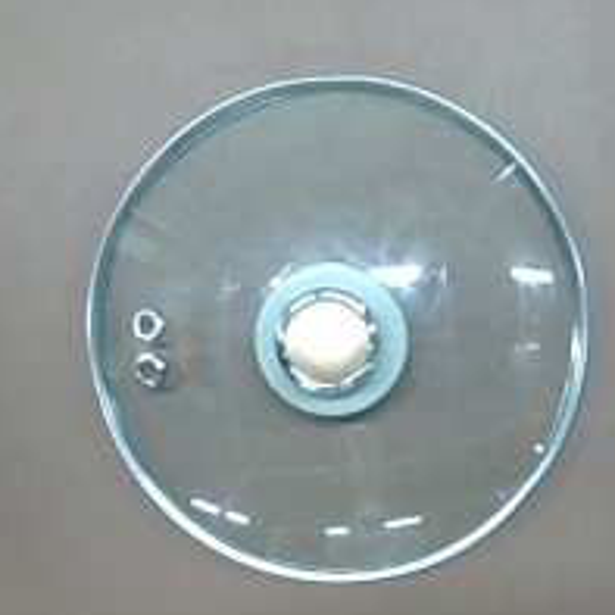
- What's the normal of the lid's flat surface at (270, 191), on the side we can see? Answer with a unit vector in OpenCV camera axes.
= x=-0.07, y=-0.03, z=-1.00
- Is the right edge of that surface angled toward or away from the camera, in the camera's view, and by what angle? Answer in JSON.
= {"direction": "toward", "degrees": 6}
